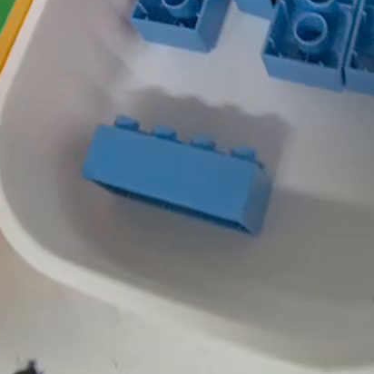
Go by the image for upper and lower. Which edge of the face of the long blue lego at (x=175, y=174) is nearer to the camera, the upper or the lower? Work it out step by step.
Normal (right, down, forward): [-0.31, -0.22, -0.92]
Result: Lower
